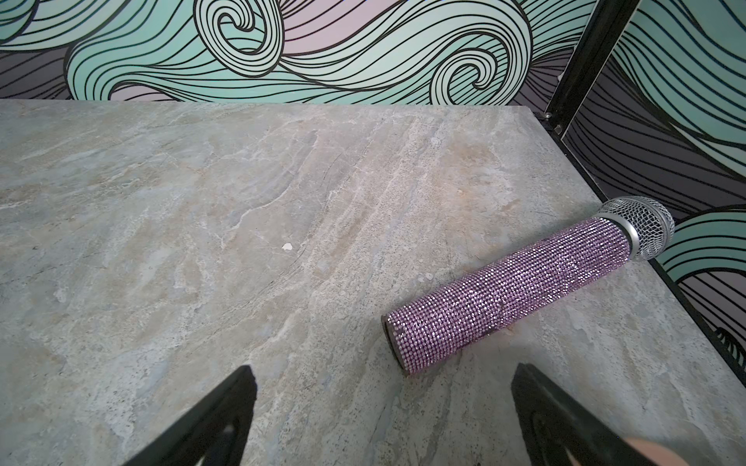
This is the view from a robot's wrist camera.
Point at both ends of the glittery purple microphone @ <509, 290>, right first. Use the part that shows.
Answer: <669, 211> and <391, 348>
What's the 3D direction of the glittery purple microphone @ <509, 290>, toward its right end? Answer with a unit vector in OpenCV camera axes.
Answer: [0.93, -0.32, 0.21]
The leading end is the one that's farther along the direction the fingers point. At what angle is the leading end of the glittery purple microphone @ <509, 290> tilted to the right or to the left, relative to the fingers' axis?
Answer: right by 69°
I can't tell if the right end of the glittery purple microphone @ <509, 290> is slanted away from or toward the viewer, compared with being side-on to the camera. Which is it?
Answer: away
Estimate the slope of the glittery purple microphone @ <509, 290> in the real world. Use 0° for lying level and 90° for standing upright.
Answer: 3°
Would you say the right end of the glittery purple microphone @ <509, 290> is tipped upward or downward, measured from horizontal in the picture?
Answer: up
